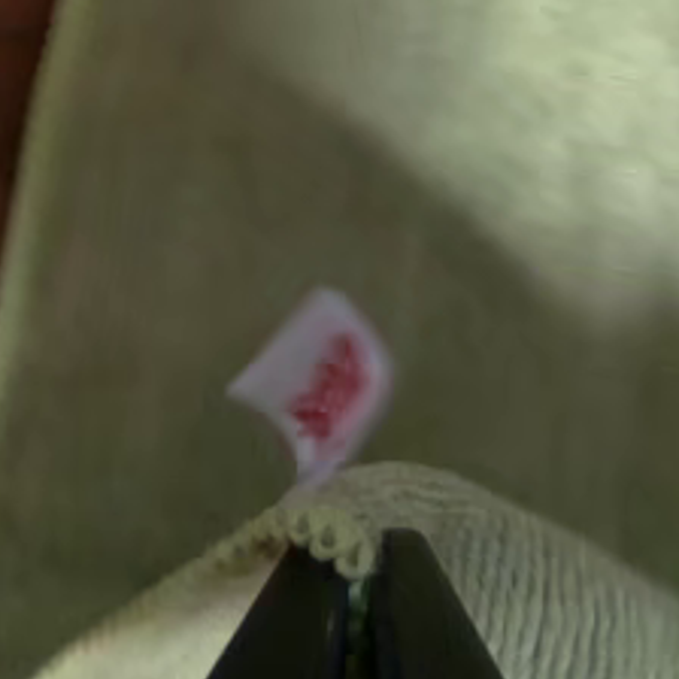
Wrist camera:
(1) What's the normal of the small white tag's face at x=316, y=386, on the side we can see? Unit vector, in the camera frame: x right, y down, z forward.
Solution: x=0.41, y=0.04, z=-0.91
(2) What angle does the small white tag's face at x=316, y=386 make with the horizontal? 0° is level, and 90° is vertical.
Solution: 3°
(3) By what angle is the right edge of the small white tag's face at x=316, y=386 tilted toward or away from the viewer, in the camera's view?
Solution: 23° away from the viewer
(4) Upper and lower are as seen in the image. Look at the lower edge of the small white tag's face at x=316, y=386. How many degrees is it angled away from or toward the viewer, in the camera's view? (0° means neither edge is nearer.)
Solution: 5° away from the viewer
